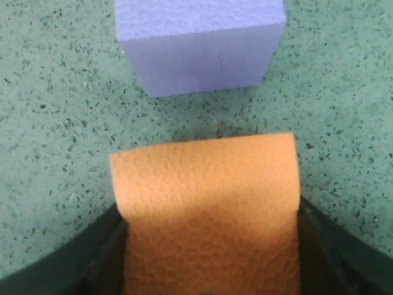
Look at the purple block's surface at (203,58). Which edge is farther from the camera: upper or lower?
Lower.
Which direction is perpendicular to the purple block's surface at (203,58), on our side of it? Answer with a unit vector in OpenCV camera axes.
(0.10, 0.98, -0.19)
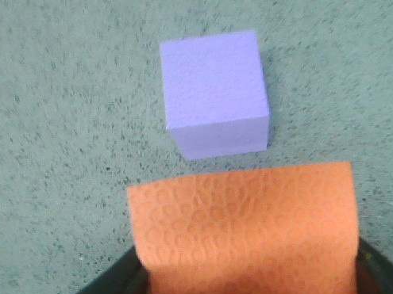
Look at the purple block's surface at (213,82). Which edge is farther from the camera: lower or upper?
Upper.
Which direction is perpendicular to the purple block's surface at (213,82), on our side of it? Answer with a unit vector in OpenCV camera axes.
(-0.16, -0.38, -0.91)
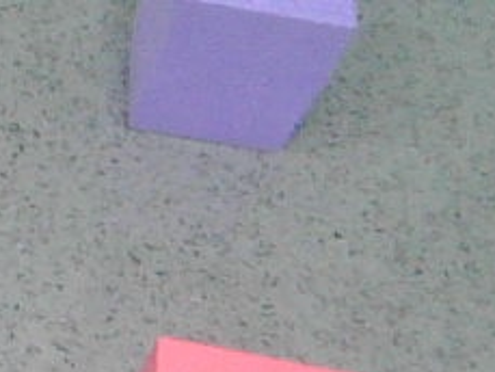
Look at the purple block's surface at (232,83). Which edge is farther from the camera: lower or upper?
Lower.
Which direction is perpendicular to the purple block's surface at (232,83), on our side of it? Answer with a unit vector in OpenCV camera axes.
(0.05, 0.75, -0.66)
